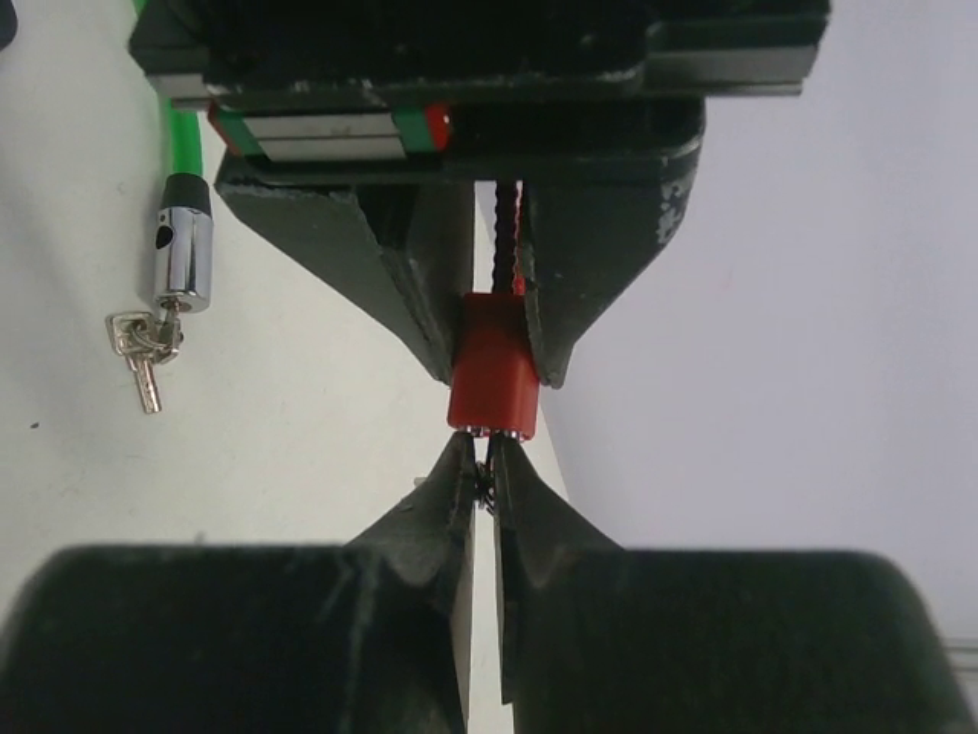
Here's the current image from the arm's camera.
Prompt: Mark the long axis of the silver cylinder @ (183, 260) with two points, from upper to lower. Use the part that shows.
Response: (183, 206) and (183, 312)

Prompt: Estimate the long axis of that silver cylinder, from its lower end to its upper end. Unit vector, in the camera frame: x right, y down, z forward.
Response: x=-0.11, y=-0.97, z=0.21

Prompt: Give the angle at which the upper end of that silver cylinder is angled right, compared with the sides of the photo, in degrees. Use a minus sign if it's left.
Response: 0

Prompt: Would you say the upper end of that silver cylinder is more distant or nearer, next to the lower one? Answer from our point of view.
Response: more distant

